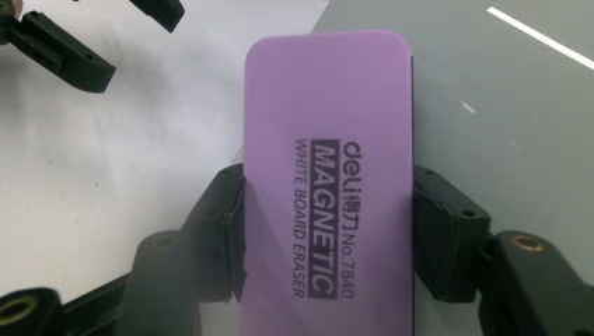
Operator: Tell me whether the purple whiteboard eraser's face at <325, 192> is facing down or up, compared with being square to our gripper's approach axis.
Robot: Up.
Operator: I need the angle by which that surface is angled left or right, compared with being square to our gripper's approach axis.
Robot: Left by 10 deg.
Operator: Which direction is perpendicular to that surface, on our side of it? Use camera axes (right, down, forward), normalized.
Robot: x=-0.15, y=-0.03, z=-0.99
